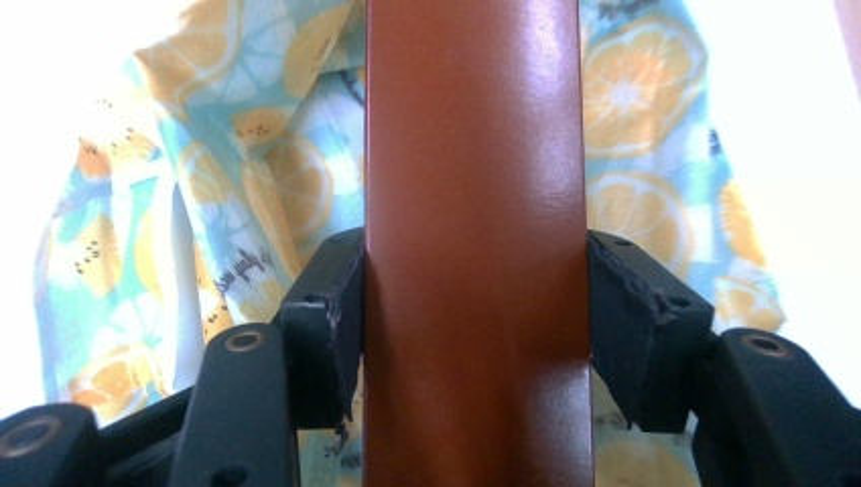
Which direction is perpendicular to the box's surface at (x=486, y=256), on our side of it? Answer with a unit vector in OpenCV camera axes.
(0.05, -0.09, -0.99)

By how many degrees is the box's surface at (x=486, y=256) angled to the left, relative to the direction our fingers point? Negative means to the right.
-3

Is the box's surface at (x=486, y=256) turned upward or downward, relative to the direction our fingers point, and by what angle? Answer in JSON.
{"direction": "up", "degrees": 23}

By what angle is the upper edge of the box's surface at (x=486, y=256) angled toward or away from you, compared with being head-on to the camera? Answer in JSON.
{"direction": "away", "degrees": 3}

